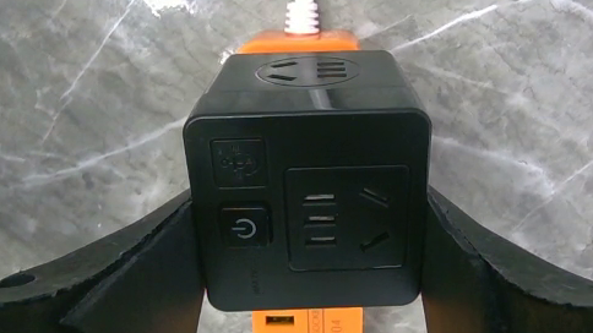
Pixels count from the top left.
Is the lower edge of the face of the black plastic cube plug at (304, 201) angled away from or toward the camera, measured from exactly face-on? away from the camera
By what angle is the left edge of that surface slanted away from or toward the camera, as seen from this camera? 1° away from the camera
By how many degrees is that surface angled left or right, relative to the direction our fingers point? 2° right
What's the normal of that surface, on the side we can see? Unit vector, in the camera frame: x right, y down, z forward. (-0.04, 0.43, -0.90)
